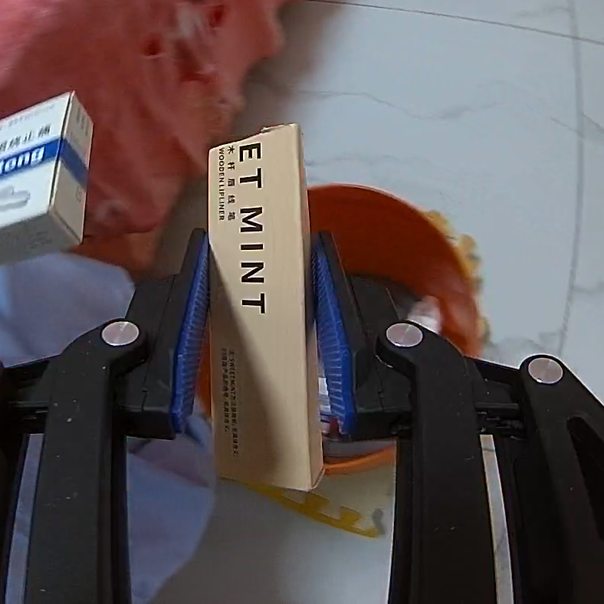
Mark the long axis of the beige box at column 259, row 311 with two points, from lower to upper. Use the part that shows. column 262, row 492 and column 256, row 126
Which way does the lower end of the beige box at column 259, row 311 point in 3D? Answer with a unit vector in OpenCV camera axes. [0.03, 1.00, 0.00]
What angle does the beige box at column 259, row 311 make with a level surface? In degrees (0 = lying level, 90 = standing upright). 15 deg.
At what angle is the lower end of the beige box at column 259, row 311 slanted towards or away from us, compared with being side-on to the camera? 1 deg away.
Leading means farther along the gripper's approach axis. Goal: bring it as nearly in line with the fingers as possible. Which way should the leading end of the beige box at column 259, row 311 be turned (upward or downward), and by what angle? Turn it 54 deg down.
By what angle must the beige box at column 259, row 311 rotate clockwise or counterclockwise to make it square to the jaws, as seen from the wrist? Turn it 1 deg CW.
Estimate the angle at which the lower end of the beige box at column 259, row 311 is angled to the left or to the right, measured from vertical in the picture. 1 deg right.
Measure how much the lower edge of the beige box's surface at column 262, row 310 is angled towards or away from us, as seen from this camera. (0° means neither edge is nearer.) 1 deg away.
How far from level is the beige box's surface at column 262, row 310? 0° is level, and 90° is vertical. 19 deg.
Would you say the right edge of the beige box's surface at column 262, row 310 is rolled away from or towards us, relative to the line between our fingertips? Towards.
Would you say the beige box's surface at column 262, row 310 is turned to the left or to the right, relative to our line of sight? Left.
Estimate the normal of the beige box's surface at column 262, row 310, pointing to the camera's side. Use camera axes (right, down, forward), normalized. [-0.35, 0.01, -0.94]
